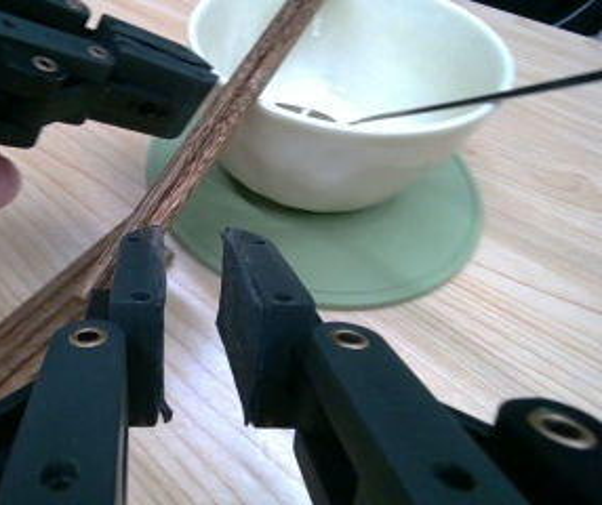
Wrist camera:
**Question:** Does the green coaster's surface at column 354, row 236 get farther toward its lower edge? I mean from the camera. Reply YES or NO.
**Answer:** NO

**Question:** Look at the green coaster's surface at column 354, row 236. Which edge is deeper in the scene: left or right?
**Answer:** right

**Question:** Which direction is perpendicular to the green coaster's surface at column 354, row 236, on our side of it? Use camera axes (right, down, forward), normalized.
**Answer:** x=0.24, y=-0.60, z=-0.76

